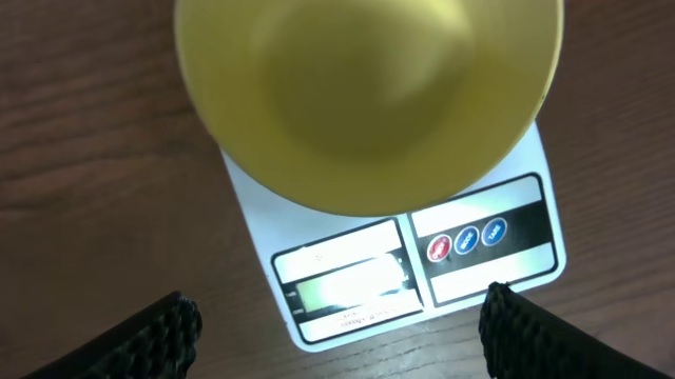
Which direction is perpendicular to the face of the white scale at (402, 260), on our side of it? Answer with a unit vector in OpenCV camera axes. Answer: [-0.01, 0.17, -0.99]
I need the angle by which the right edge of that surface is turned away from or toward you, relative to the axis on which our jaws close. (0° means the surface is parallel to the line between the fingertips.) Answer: 0 degrees
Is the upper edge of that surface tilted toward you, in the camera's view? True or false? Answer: true
